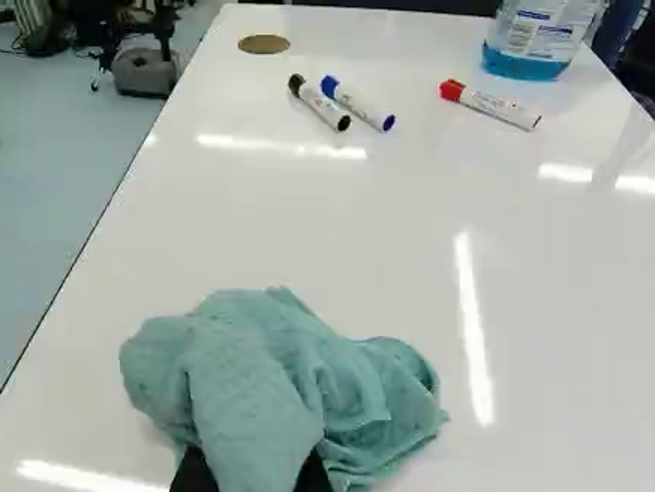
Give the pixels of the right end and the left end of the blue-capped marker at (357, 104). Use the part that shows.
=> (390, 129) and (322, 79)
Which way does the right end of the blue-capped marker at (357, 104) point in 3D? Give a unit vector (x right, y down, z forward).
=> x=0.57, y=0.60, z=-0.56
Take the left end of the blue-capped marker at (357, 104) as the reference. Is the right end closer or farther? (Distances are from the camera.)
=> closer
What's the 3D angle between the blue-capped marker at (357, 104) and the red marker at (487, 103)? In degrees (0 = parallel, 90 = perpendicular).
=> 16°
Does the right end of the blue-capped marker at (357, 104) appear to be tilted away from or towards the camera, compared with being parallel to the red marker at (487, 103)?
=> towards
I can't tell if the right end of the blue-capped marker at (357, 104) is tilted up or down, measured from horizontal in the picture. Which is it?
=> down
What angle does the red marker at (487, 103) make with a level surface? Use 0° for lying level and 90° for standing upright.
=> 1°
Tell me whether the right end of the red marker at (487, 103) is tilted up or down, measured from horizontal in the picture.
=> down
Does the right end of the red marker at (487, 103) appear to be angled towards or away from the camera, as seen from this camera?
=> towards
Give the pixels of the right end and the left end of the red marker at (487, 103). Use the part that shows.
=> (537, 122) and (439, 86)
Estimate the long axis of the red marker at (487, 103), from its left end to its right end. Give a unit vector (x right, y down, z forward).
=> x=0.77, y=0.48, z=-0.42
